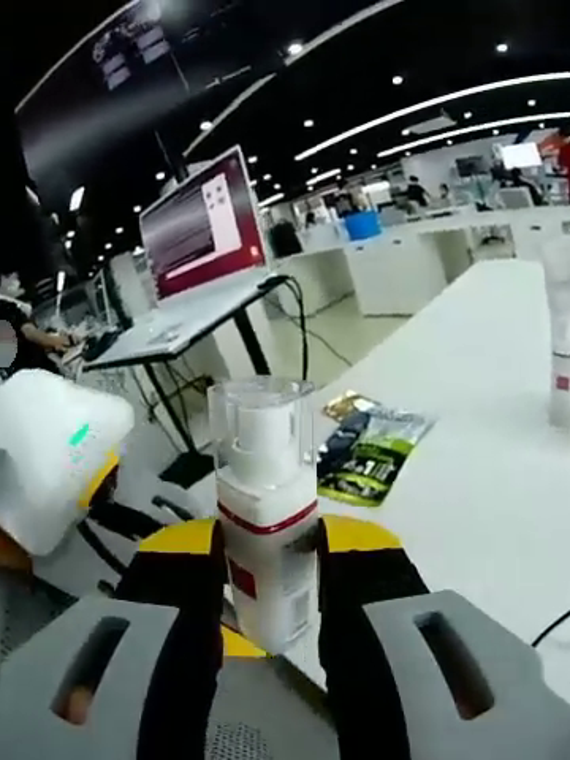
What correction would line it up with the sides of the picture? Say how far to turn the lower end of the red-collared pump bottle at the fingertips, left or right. turn it left by 3 degrees
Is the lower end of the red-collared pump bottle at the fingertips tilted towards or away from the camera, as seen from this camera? away from the camera
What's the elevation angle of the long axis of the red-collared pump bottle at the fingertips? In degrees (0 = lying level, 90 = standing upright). 69 degrees
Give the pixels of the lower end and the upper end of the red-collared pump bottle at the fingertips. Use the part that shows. x=277, y=653 and x=261, y=377
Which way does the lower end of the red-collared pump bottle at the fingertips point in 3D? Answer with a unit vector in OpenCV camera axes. [0.04, 0.98, 0.17]
